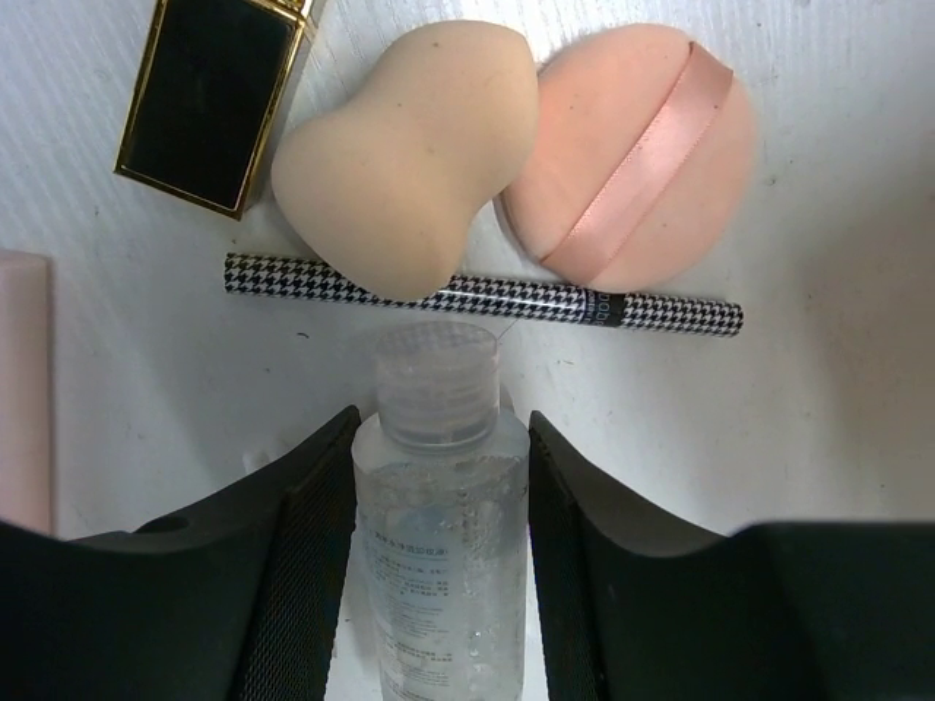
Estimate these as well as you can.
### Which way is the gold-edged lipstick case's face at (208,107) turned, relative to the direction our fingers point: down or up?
Up.

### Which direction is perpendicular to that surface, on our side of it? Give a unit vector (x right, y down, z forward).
(0.19, 0.37, -0.91)

